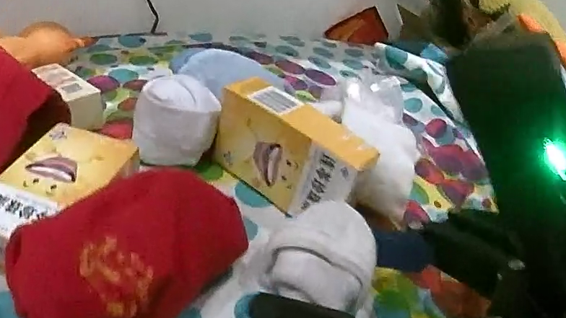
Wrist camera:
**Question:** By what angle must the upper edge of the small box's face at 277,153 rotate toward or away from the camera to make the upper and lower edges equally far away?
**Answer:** Turn it 22 degrees away from the camera

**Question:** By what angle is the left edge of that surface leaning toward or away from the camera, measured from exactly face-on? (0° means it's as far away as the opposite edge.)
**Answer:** 36 degrees away from the camera

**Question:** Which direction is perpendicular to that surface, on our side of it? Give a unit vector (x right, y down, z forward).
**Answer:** x=-0.55, y=0.32, z=-0.77

